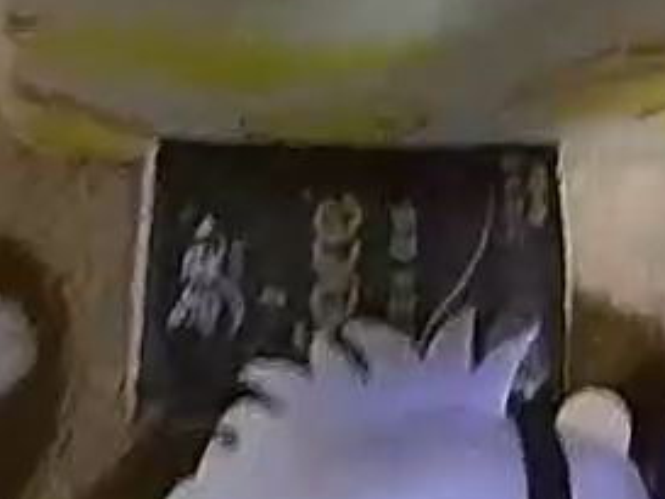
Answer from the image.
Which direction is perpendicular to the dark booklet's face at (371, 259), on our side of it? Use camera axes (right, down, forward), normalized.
(0.13, -0.16, -0.98)
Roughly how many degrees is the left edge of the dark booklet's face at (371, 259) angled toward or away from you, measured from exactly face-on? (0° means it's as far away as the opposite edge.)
Toward by 9 degrees
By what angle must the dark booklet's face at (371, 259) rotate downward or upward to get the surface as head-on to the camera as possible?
Turn it down by 9 degrees
